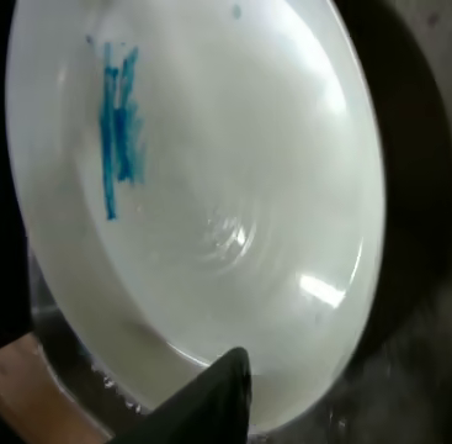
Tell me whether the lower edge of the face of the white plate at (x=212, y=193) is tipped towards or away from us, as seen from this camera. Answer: Away
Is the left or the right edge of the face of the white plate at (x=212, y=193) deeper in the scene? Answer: Left
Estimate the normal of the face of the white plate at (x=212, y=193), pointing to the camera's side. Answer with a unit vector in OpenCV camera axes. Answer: (-0.72, 0.18, -0.67)
